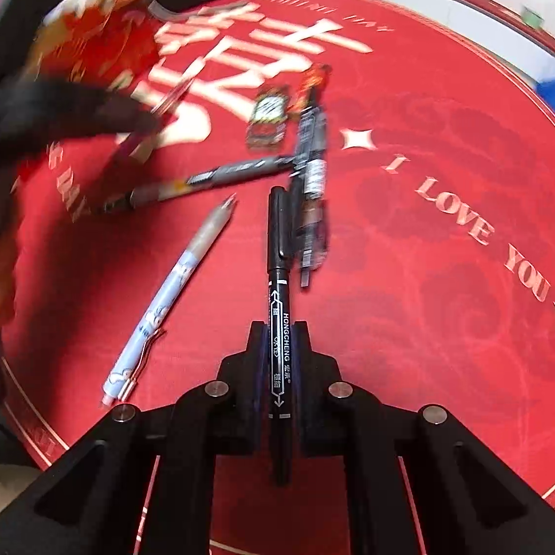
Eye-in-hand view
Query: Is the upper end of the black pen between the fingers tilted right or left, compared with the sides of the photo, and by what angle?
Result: 1 degree left
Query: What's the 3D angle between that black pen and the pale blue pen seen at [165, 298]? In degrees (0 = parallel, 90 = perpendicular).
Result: 28 degrees
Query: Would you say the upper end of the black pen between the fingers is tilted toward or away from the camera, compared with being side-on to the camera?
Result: Away
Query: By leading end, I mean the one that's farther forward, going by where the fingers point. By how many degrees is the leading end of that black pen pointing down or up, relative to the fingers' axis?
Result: 47 degrees up
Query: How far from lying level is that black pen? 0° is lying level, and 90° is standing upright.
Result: 2 degrees
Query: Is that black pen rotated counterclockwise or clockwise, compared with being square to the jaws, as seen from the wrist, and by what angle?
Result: 1 degree counterclockwise
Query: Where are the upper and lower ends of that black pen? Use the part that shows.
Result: [277, 186] and [282, 484]
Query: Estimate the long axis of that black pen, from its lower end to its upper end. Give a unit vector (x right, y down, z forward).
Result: (-0.01, -0.92, 0.39)
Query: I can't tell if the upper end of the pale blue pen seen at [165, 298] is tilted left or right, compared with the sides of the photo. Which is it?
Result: Right
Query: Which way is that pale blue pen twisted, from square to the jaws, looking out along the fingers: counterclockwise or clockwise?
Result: Clockwise
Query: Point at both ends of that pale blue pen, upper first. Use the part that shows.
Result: [233, 193] and [106, 407]
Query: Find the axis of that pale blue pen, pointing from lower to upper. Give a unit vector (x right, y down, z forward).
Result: (0.45, -0.84, 0.29)
